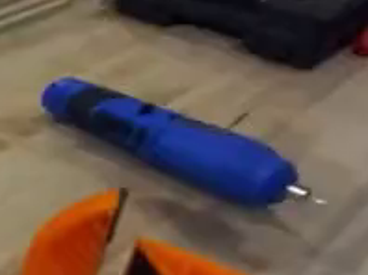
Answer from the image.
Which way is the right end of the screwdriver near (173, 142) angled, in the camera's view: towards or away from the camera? towards
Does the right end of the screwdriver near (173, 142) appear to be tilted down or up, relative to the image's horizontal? down
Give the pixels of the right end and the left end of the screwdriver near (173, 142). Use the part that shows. (318, 207) and (47, 86)
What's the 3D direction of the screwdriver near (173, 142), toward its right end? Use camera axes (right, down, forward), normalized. [0.83, 0.43, -0.35]
